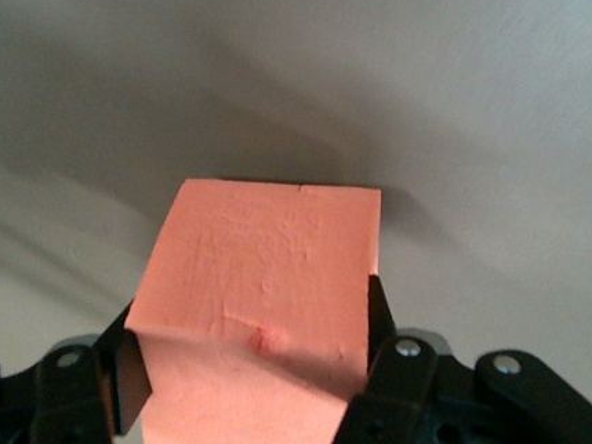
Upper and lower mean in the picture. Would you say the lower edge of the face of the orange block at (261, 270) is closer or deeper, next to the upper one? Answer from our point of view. closer
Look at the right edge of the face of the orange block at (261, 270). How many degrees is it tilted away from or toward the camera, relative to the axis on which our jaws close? 0°
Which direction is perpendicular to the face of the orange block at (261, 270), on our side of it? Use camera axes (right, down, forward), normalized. (-0.02, -0.74, -0.67)
